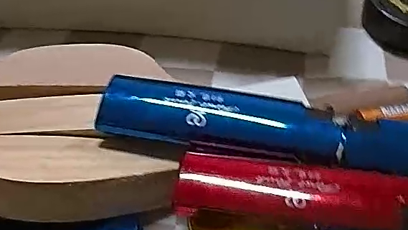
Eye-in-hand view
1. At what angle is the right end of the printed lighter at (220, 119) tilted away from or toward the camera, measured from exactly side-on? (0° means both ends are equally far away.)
4° toward.
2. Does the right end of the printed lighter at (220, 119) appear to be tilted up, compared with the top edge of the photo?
No.
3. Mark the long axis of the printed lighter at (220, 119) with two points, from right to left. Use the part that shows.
(342, 138) and (98, 103)
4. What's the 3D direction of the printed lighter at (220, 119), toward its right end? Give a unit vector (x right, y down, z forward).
(0.98, 0.14, -0.11)
